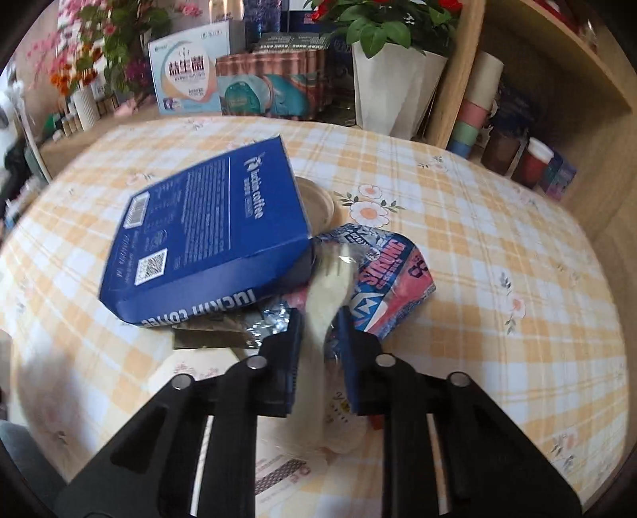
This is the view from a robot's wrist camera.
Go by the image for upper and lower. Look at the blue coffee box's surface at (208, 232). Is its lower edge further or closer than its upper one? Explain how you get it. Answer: Normal (right, down, forward): x=-0.15, y=-0.50, z=-0.86
Result: Closer.
